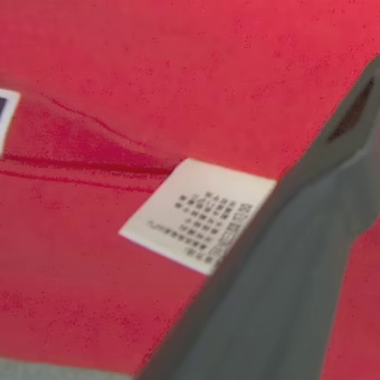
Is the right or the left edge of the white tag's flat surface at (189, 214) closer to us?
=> Right.
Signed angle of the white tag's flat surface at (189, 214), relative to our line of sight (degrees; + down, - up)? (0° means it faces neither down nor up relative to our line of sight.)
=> -22
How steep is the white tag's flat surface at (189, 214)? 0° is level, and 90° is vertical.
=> 32 deg.
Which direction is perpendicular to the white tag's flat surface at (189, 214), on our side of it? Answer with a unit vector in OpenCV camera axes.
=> x=-0.31, y=-0.39, z=-0.87
